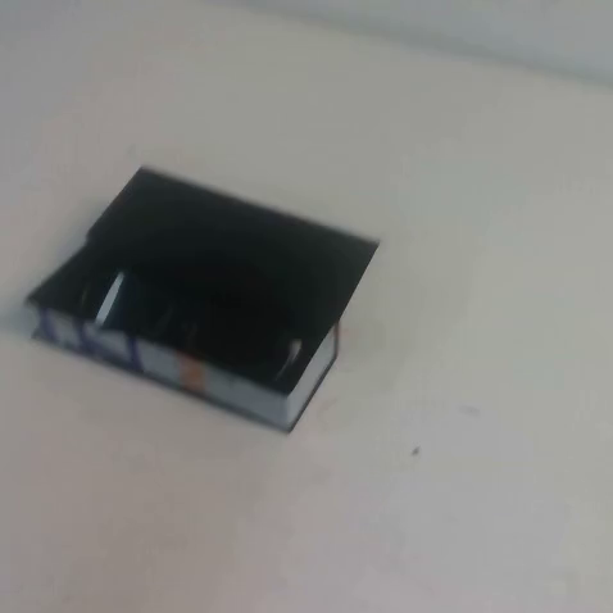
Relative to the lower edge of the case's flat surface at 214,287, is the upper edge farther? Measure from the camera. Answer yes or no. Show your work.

Normal (right, down, forward): (-0.02, -0.68, -0.73)
Result: Yes

